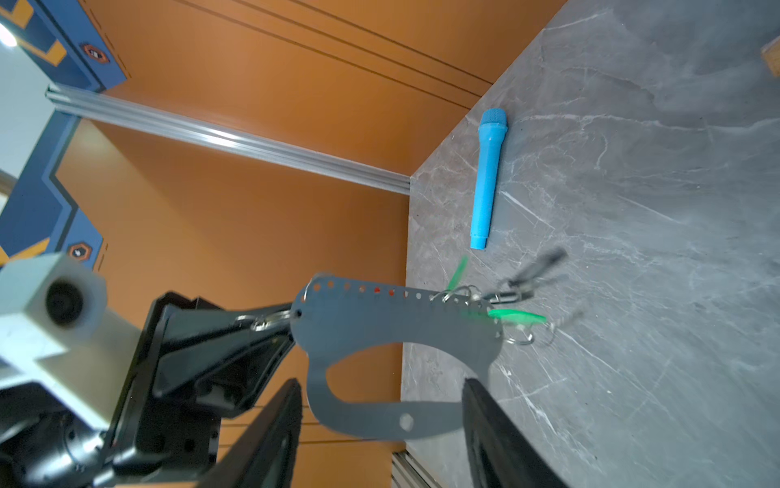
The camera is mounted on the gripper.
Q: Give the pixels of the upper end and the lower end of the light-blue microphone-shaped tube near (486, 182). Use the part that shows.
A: (495, 108) and (477, 249)
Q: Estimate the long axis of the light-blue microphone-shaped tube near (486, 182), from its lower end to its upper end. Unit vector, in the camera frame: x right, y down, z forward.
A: [0.12, -0.99, -0.06]
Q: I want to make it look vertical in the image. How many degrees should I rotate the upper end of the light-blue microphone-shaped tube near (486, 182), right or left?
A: Turn it 7 degrees left
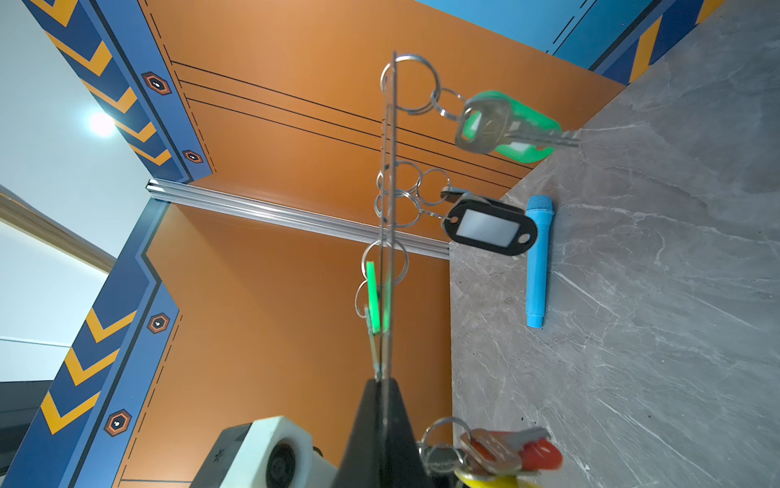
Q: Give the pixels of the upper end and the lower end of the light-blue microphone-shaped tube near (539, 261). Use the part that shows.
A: (545, 195) and (532, 327)
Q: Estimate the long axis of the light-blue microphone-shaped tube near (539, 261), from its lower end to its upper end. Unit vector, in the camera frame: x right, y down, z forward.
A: [0.15, -0.99, 0.07]
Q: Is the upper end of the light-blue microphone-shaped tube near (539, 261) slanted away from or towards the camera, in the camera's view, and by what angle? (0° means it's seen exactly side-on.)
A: 5 degrees away
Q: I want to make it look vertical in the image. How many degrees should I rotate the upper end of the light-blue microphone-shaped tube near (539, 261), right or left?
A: Turn it 6 degrees left
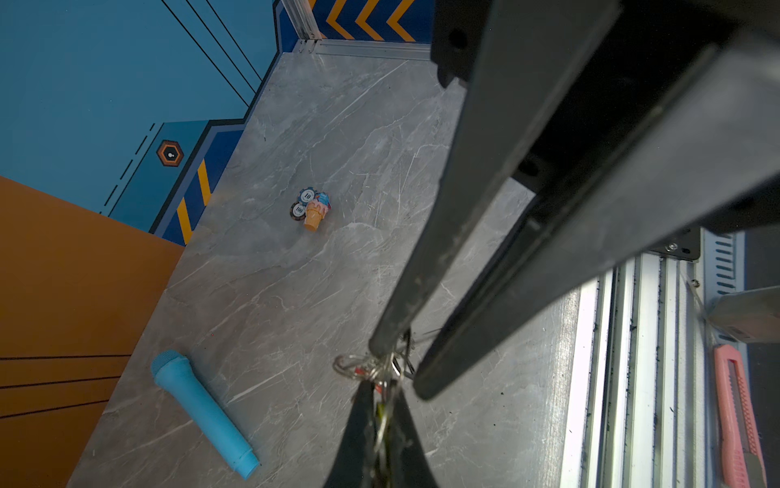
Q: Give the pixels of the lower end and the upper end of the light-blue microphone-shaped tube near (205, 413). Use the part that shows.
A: (252, 473) and (159, 354)
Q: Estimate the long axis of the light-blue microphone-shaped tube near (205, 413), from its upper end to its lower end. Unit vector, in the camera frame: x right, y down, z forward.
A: [0.80, 0.54, -0.26]
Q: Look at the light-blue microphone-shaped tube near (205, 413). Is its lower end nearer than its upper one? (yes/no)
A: Yes
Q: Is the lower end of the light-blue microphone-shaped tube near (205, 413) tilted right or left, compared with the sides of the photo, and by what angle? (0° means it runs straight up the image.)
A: 38 degrees right
